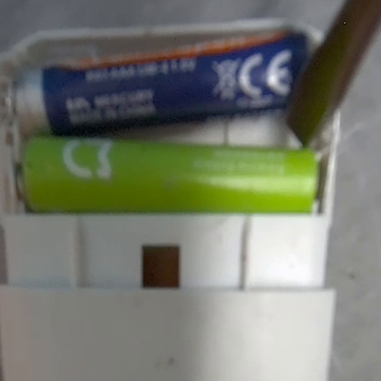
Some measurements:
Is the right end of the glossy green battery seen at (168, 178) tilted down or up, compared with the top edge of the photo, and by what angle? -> down by 2 deg
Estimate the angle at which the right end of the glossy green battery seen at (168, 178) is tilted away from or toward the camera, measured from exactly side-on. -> toward the camera by 3 deg
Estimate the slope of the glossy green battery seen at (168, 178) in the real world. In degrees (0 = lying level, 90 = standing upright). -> 20 deg
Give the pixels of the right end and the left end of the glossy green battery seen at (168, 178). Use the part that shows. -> (319, 182) and (17, 174)
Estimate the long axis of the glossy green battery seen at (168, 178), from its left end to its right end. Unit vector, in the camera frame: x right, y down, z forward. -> [1.00, 0.03, 0.01]
